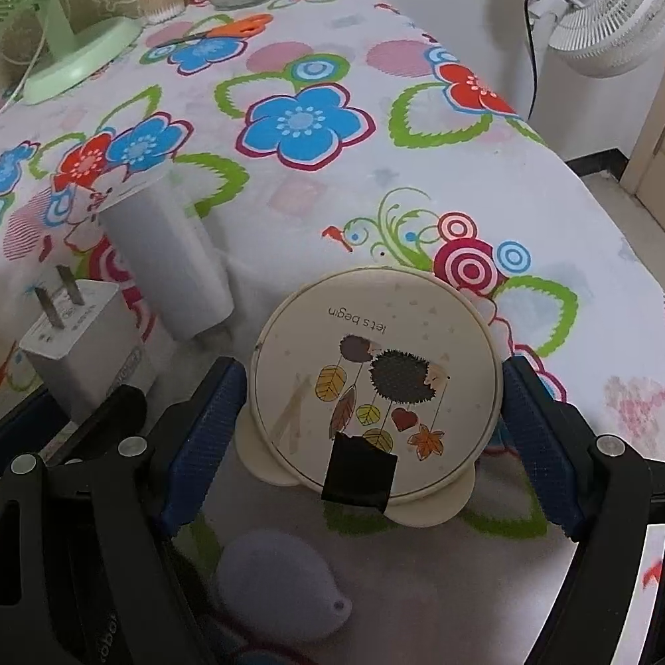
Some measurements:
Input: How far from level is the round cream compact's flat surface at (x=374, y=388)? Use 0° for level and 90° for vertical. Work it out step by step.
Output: Normal (right, down, forward): x=-0.11, y=-0.36, z=-0.93
Up: x=-0.14, y=-0.41, z=-0.90
Result: 4 degrees
